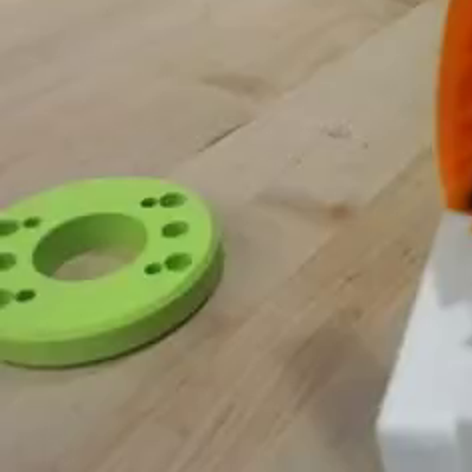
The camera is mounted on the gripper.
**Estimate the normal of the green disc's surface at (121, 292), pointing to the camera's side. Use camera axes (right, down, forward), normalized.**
[-0.13, -0.71, -0.70]

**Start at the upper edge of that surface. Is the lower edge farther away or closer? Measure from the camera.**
closer

